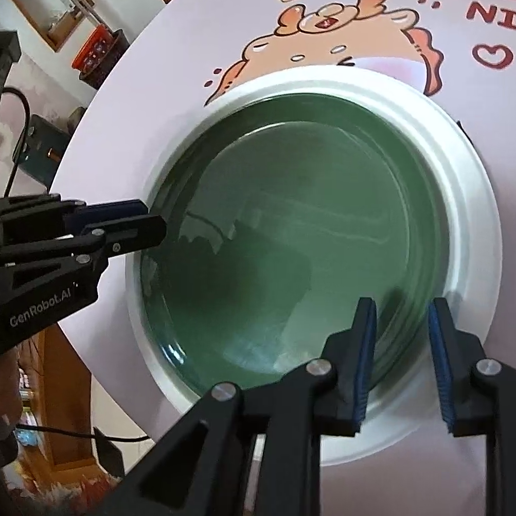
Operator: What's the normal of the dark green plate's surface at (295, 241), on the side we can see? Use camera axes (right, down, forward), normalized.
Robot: x=-0.51, y=-0.20, z=-0.83
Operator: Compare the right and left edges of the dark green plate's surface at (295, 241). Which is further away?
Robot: the left edge
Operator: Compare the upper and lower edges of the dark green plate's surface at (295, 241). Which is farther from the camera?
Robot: the upper edge
